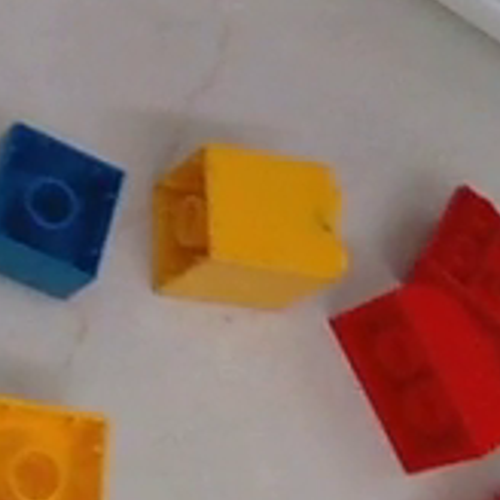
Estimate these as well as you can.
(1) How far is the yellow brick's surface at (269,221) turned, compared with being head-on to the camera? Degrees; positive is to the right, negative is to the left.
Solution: 33
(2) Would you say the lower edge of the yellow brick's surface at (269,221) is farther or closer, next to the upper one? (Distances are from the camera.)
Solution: closer
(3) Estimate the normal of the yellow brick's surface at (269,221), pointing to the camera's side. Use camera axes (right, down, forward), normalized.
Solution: x=0.51, y=-0.30, z=-0.81
